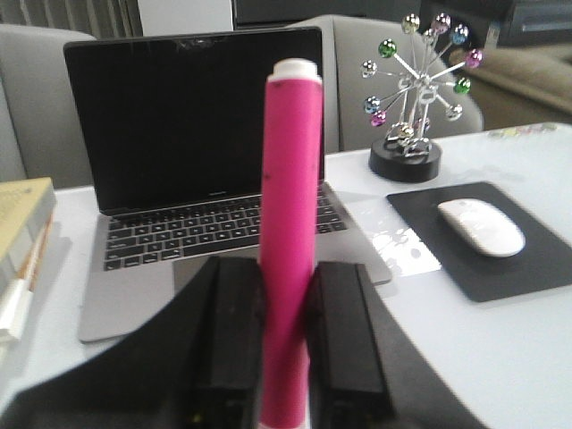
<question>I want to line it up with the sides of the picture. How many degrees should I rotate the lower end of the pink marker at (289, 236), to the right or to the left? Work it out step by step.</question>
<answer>Ends: lower (283, 428); upper (295, 59)
Result: turn it to the right by 2°</answer>
